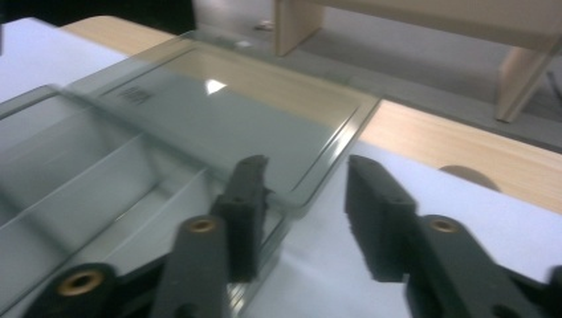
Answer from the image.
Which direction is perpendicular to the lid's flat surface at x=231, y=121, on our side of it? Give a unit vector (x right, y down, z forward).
[0.03, -0.70, -0.71]
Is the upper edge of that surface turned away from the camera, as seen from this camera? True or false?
True.
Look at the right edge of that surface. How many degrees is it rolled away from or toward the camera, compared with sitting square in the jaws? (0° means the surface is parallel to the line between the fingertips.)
Away by 1 degree.
